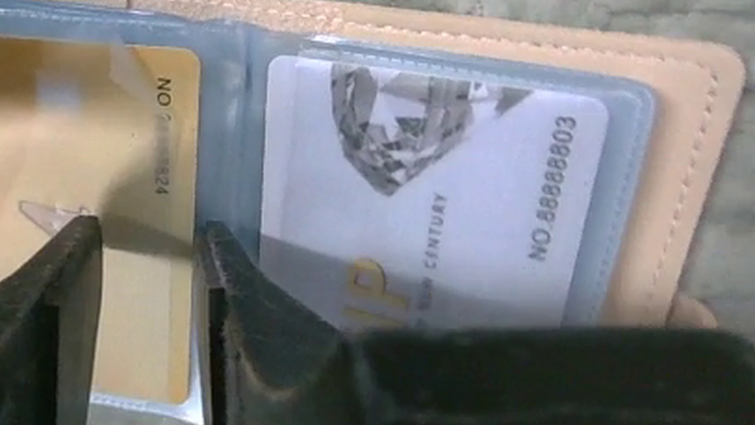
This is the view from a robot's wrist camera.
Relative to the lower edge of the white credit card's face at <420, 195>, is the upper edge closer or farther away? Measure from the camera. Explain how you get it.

Normal (right, down, forward): [-0.19, 0.42, -0.89]
Result: Closer

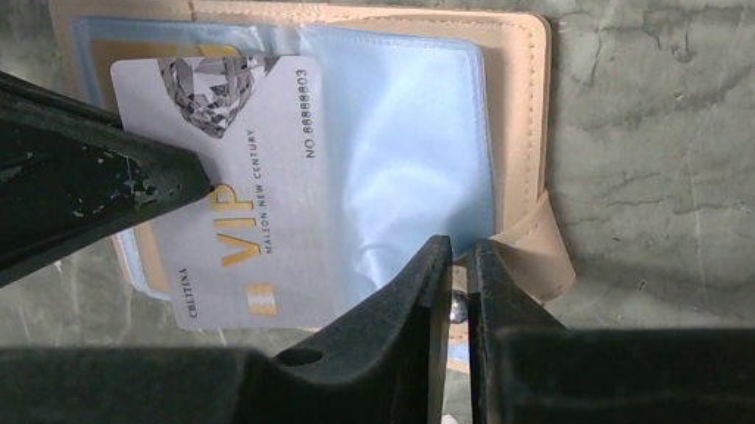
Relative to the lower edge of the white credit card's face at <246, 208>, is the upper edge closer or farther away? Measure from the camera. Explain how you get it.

Normal (right, down, forward): [-0.25, 0.44, -0.86]
Result: Closer

